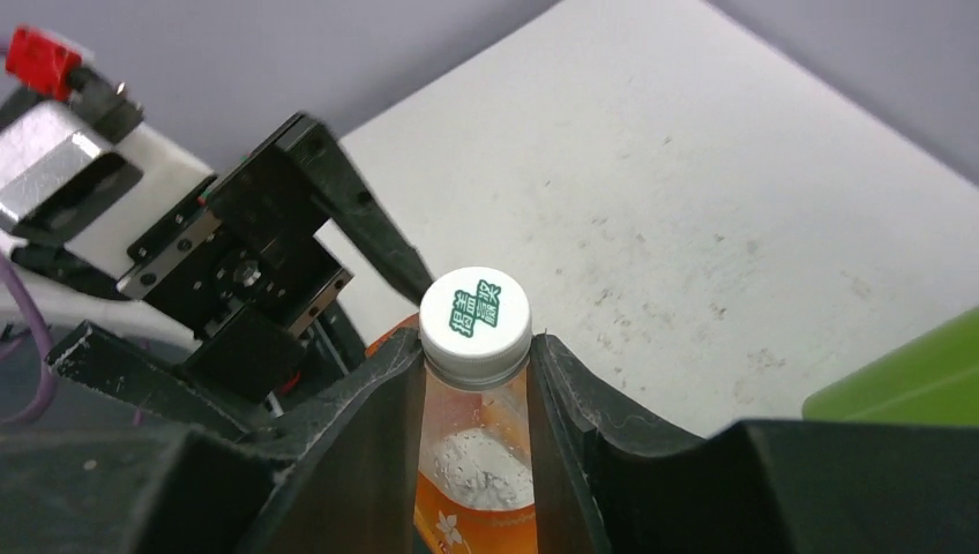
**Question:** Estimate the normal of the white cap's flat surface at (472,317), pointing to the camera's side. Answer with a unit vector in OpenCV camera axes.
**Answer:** (-0.02, -0.63, -0.78)

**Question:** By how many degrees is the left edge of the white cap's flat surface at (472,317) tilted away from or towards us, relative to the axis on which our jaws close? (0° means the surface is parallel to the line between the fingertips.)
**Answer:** 2° away from us

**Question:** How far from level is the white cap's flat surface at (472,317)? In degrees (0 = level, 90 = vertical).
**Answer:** 16°

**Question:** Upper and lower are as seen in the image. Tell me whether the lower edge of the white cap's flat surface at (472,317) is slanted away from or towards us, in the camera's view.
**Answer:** Towards us

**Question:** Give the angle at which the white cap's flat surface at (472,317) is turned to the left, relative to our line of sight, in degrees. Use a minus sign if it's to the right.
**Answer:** 3

